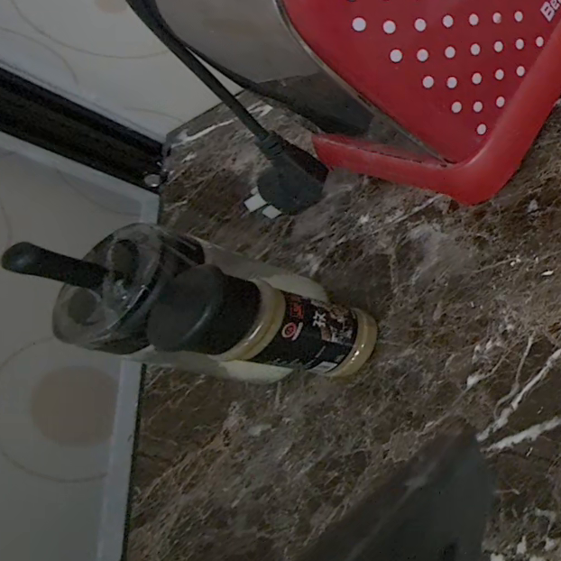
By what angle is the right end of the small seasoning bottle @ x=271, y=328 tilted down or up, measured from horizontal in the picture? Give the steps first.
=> Ends: right x=372, y=351; left x=153, y=301
Result: 13 degrees down
